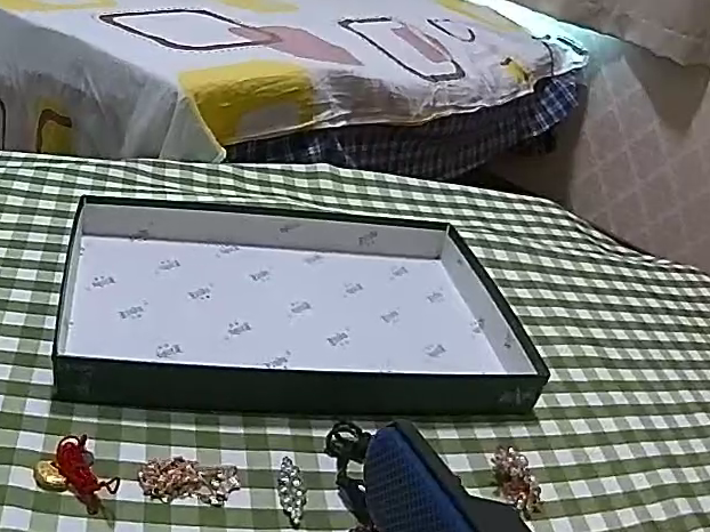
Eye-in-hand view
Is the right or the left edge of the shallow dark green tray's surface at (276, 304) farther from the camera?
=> right
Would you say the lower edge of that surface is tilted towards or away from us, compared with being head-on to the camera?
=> towards
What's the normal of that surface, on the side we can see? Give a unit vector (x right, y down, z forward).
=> x=0.23, y=-0.84, z=-0.49
